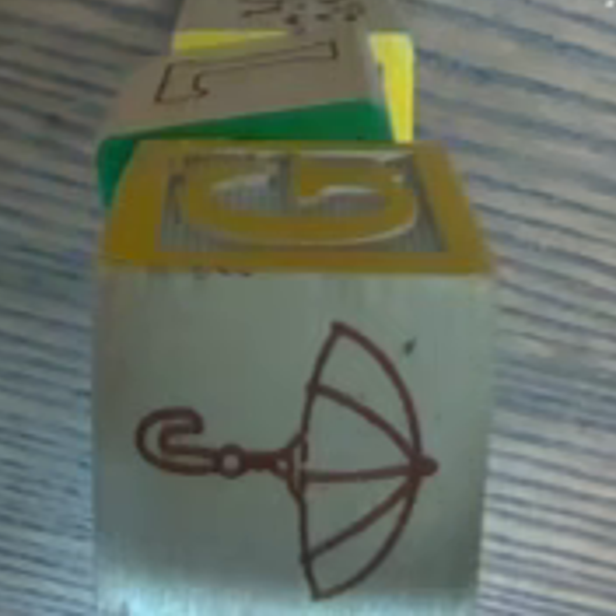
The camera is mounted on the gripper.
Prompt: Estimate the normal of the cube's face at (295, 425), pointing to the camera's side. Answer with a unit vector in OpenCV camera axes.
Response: [0.03, 0.35, -0.94]

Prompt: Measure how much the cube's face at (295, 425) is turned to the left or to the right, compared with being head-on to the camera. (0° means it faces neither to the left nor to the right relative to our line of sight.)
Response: 1° to the right

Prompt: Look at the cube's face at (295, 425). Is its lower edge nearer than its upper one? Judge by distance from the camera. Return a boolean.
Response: false

